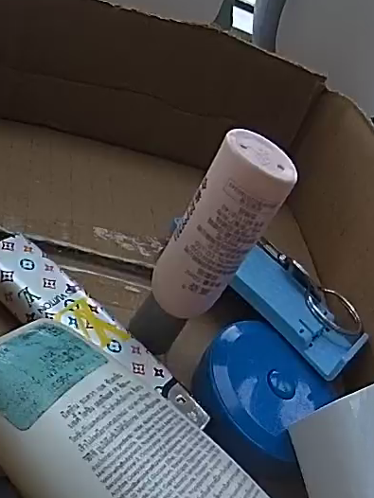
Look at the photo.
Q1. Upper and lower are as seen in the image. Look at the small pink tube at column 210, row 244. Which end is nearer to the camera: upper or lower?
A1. Upper

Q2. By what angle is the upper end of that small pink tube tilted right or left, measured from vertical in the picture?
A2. Right by 32°

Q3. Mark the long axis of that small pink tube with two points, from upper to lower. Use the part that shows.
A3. column 271, row 141 and column 143, row 343

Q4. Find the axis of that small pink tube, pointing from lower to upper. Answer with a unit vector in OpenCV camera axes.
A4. x=0.45, y=-0.69, z=-0.56

